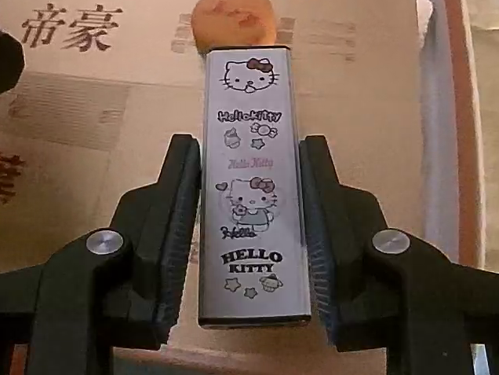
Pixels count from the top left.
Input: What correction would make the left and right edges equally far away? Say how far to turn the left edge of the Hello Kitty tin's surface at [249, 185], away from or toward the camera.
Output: Turn it 3 degrees toward the camera.
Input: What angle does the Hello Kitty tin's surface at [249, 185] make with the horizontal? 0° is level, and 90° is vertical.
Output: 5 degrees.
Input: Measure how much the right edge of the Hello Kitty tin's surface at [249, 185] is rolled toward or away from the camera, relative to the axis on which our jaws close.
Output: 3 degrees toward.
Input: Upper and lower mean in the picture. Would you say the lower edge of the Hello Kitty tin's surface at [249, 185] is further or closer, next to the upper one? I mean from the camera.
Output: Closer.
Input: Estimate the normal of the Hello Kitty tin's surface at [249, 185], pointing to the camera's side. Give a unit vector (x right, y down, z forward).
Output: [-0.05, -0.41, -0.91]
